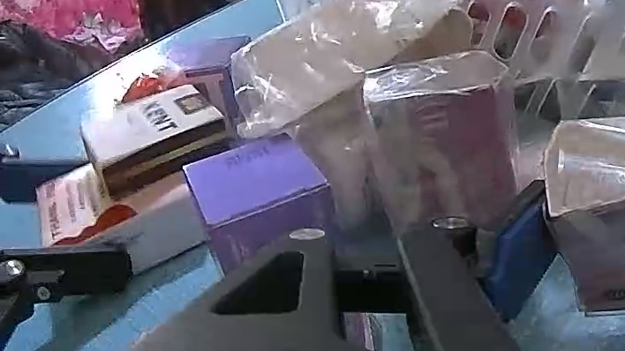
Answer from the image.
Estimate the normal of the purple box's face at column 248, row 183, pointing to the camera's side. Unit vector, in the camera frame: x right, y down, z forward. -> (-0.20, -0.81, -0.55)
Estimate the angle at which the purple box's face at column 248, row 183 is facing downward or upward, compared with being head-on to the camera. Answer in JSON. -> {"direction": "up", "degrees": 56}
